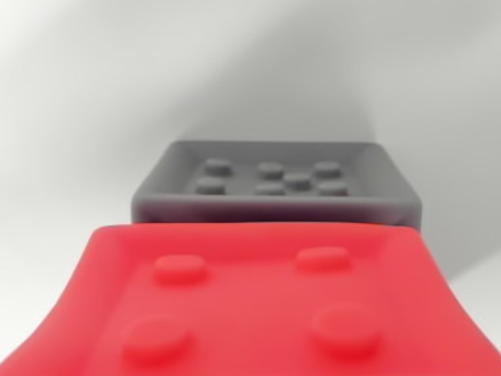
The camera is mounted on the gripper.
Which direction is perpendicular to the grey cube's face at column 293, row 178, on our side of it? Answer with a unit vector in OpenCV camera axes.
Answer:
(-0.03, -0.97, -0.25)
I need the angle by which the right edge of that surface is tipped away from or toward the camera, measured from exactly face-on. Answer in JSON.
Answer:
{"direction": "toward", "degrees": 4}
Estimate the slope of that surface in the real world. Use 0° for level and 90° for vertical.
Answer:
89°.
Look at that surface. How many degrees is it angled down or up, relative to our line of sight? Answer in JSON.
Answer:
{"direction": "up", "degrees": 76}
